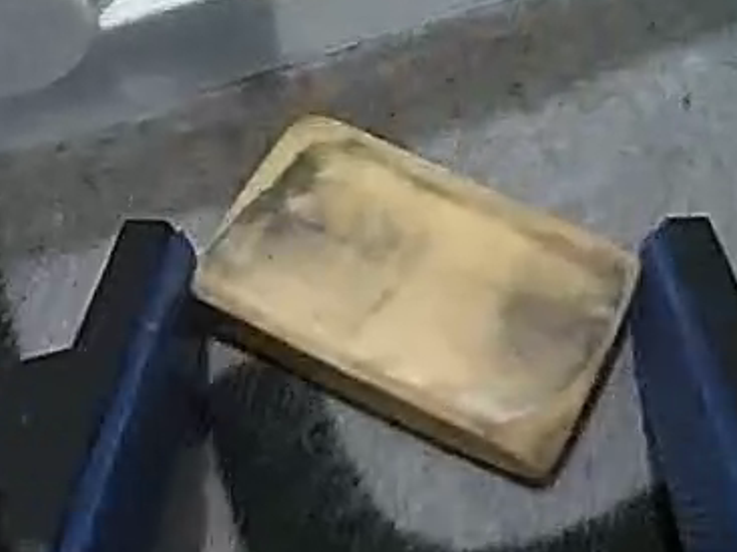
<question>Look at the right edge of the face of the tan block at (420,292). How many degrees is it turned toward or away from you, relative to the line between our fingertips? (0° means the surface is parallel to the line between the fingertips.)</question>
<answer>toward me by 1°</answer>
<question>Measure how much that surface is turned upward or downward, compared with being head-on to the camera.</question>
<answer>upward by 20°</answer>
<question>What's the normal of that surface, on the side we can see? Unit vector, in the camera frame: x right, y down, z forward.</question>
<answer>(-0.04, -0.35, -0.93)</answer>
